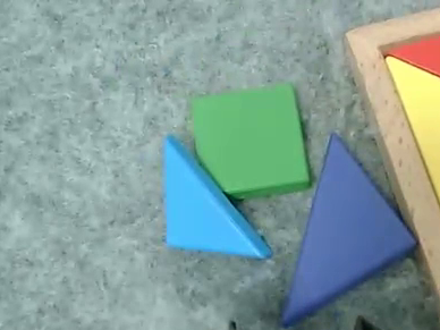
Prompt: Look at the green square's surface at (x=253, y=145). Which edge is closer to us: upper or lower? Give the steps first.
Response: Normal (right, down, forward): (-0.17, -0.41, -0.90)
Result: Lower.

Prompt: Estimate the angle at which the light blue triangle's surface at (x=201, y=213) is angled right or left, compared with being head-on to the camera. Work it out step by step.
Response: Normal (right, down, forward): (-0.40, -0.05, -0.92)
Result: 26 degrees left.

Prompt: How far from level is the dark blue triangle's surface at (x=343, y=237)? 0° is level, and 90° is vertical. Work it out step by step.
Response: Normal (right, down, forward): (-0.22, -0.49, -0.85)
Up: (-0.24, -0.47, -0.85)
Result: 1 degree.

